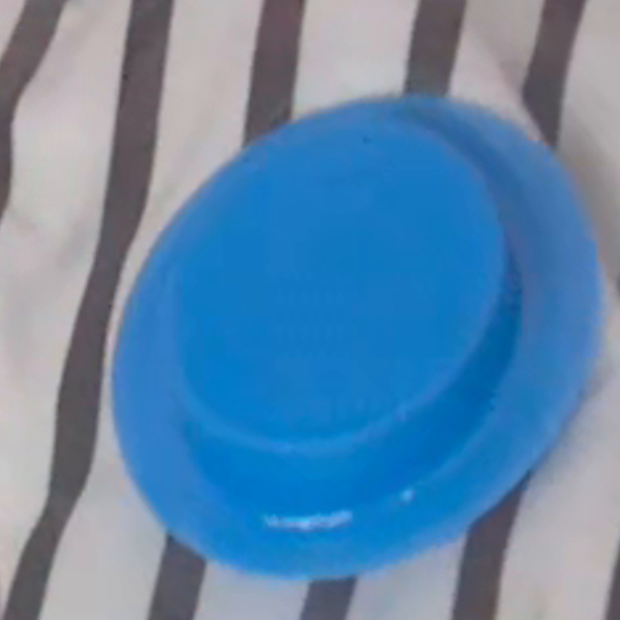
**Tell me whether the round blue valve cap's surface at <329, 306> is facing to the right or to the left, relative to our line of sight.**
Left

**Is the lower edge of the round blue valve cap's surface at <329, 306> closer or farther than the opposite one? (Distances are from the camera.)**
Closer

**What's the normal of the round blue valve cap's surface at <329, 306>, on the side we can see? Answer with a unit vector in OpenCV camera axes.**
[-0.26, -0.61, -0.75]

